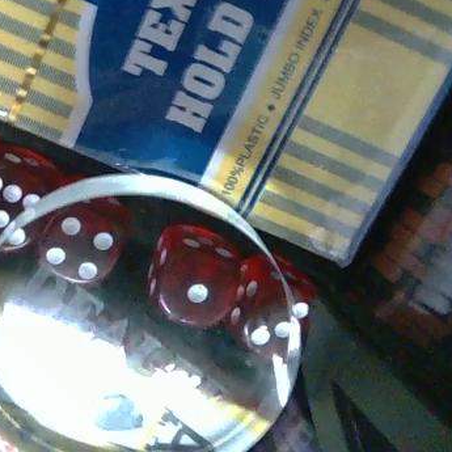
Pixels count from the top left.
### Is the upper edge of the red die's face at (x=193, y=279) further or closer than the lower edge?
Closer

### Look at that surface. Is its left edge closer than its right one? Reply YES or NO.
YES

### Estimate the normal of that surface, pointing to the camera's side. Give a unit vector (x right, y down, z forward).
[0.26, 0.21, -0.94]

